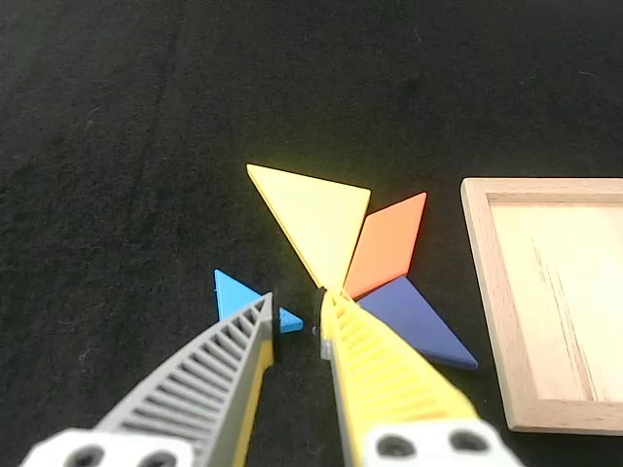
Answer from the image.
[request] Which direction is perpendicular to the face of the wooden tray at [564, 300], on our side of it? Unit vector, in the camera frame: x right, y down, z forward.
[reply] (0.00, -0.54, -0.84)
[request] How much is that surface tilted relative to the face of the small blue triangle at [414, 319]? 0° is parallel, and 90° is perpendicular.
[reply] 3°
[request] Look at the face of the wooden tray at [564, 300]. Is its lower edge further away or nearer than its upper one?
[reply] nearer
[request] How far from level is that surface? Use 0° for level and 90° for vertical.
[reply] 1°
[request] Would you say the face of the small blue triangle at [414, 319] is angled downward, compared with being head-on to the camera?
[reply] no
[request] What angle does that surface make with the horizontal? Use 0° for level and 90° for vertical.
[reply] 3°
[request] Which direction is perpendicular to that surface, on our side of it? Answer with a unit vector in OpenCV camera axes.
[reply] (0.04, -0.56, -0.82)
